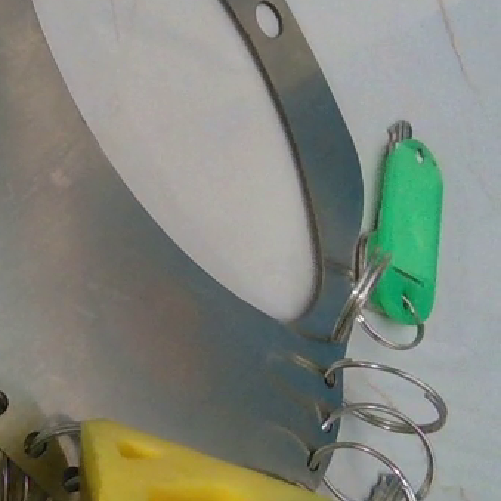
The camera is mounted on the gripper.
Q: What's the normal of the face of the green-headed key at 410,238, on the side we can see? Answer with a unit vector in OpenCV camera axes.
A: (0.70, -0.10, -0.71)
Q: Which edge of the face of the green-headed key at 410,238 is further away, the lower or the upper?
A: upper
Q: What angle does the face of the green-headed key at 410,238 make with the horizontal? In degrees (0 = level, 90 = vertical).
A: 2 degrees
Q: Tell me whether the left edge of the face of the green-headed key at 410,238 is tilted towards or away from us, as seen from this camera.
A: towards
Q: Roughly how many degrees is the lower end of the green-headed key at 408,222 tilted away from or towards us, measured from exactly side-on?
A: 17 degrees towards
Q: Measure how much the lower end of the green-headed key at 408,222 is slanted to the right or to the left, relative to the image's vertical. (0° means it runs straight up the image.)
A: 2 degrees left
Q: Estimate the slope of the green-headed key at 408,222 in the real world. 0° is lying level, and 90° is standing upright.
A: 0 degrees
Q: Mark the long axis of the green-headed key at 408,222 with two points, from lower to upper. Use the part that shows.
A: 404,323 and 413,120
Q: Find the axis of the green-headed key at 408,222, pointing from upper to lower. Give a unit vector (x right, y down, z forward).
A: (-0.10, 0.97, -0.24)
